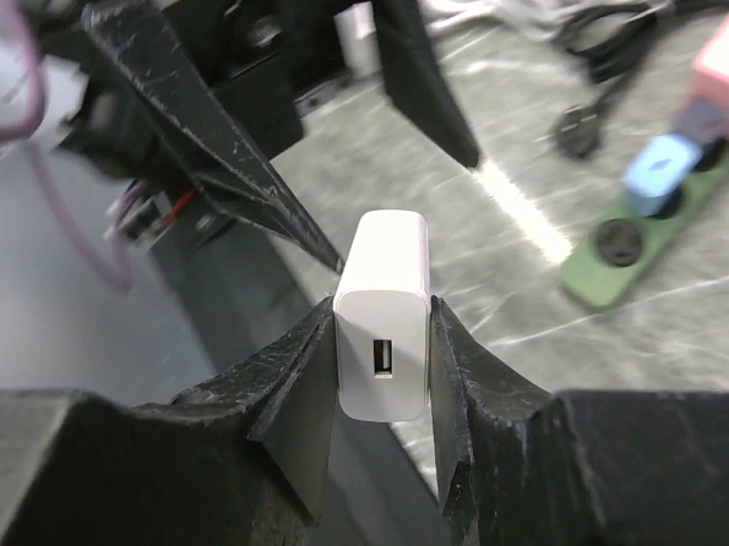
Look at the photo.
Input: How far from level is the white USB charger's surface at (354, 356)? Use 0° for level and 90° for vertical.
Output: 42 degrees
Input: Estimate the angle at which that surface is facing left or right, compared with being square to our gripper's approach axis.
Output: 0 degrees
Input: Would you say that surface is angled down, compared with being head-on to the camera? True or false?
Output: true
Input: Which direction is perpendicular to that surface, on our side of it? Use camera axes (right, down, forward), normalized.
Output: (-0.09, 0.43, -0.90)
